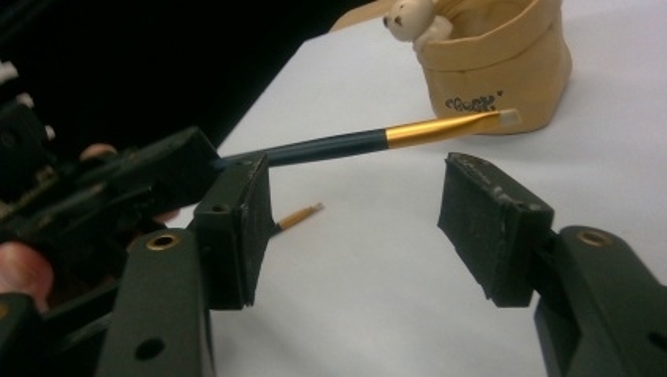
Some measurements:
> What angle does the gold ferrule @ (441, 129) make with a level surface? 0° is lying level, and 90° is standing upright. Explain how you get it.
Ends: right (500, 117); left (387, 139)
Axis, left to right (right, down, forward): x=0.98, y=-0.19, z=0.02
Up: x=-0.56, y=-0.58, z=-0.59
Result: 26°
